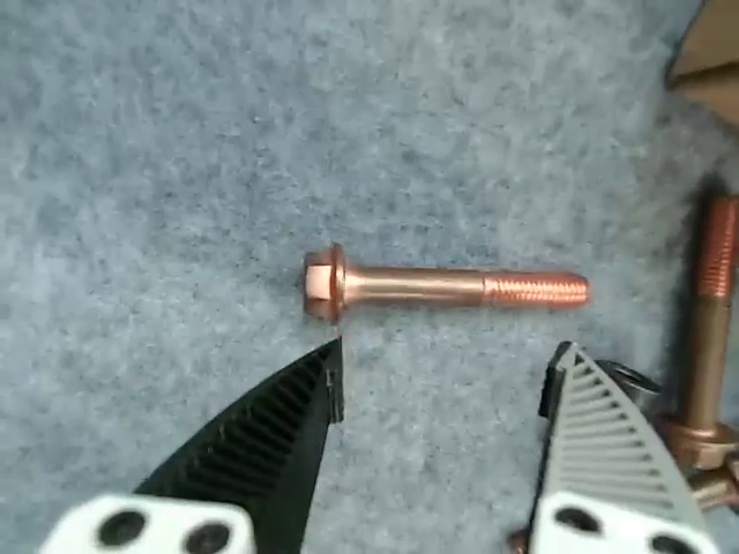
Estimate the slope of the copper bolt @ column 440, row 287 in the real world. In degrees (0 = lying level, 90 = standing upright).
2 degrees
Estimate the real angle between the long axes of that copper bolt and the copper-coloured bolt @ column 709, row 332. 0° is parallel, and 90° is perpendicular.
88 degrees
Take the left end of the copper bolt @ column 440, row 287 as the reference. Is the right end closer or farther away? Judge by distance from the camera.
farther away
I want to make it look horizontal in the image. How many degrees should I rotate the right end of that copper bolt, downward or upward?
turn it 1 degree up
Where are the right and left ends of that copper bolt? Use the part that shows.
column 587, row 290 and column 304, row 284
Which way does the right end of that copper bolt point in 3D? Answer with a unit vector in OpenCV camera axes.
(1.00, 0.02, 0.09)
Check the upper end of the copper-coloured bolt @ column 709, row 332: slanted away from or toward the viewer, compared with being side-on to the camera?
toward
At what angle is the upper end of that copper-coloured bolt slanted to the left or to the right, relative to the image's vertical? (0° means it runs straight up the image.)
7 degrees right
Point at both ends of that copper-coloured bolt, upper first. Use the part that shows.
column 724, row 196 and column 693, row 470
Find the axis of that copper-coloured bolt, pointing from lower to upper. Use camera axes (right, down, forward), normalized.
(0.01, -0.99, -0.16)
